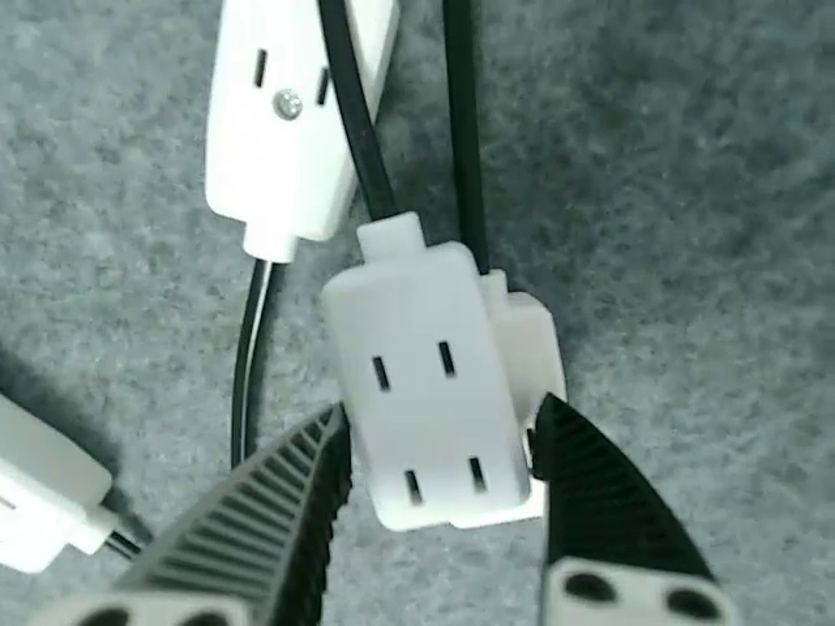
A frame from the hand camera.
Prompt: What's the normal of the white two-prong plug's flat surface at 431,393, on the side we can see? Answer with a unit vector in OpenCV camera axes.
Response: [-0.06, 0.25, -0.97]

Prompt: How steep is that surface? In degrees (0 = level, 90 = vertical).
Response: 4°.

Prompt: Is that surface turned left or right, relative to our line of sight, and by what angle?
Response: Left by 2°.

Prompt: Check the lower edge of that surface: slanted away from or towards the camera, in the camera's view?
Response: Away.

